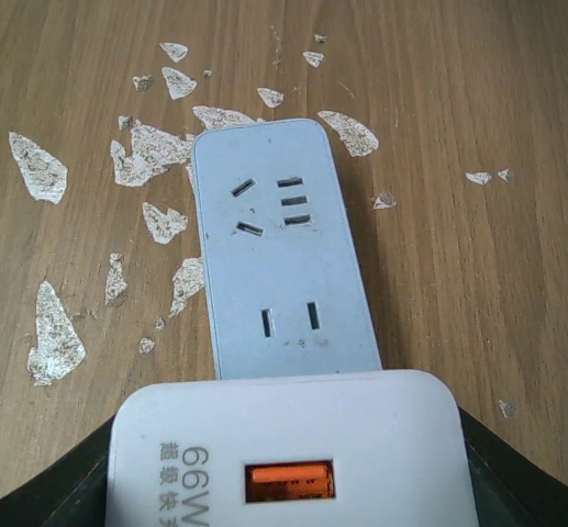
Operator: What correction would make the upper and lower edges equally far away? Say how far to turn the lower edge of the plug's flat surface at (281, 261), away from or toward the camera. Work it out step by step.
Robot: Normal (right, down, forward): (0.02, -0.34, -0.94)
Result: turn it 20 degrees away from the camera
